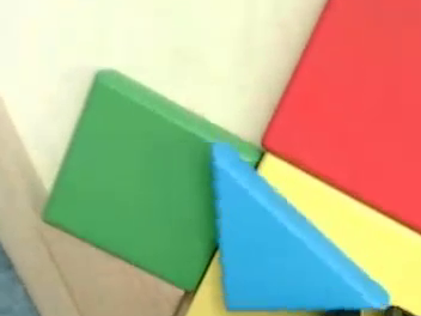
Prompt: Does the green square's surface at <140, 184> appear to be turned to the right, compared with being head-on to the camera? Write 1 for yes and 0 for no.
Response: 0

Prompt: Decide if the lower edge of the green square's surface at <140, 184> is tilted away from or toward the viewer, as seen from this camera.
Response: Away.

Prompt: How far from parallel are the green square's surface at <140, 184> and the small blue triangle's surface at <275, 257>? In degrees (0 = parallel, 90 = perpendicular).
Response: 1°.

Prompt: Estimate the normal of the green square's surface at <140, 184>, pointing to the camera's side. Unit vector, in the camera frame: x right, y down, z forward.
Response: x=-0.32, y=0.20, z=-0.93

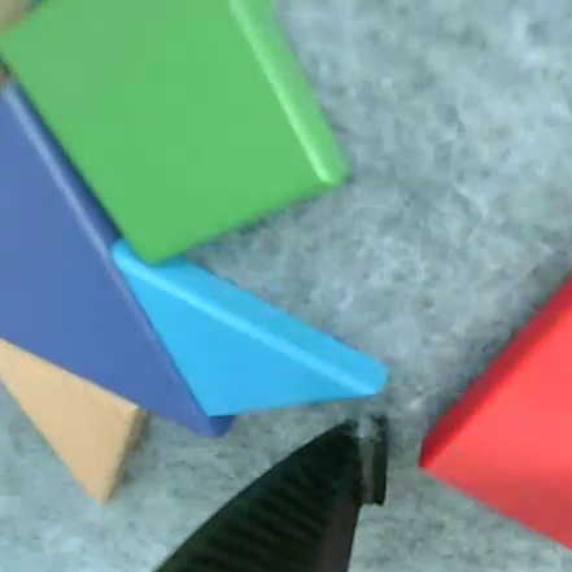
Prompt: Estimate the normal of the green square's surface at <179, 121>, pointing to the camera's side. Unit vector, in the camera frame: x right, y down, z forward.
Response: x=-0.33, y=0.44, z=-0.83

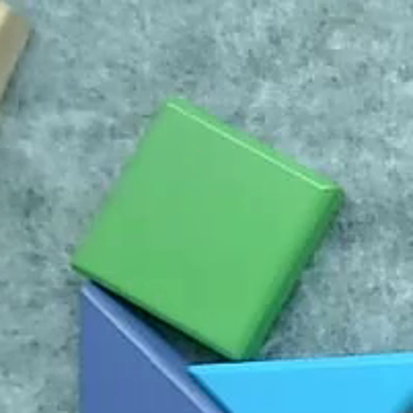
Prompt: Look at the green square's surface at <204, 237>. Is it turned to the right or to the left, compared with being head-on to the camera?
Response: Left.

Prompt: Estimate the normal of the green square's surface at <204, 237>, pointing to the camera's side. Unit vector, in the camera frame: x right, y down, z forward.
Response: x=-0.36, y=-0.17, z=-0.92

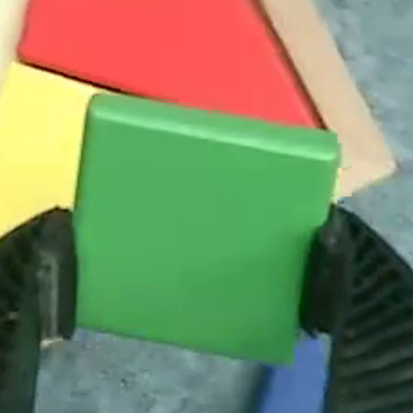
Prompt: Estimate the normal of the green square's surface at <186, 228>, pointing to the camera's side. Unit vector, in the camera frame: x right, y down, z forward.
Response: x=-0.02, y=0.30, z=-0.95

